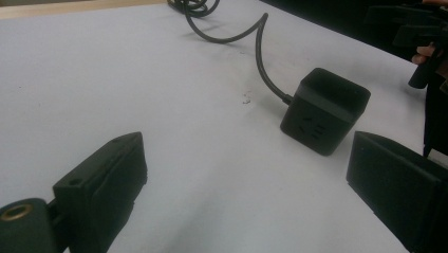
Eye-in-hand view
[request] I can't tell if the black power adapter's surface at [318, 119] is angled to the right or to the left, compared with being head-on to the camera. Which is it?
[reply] Left
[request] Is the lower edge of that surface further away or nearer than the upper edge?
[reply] Further away
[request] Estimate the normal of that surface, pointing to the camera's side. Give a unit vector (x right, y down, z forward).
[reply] (-0.58, 0.45, -0.68)
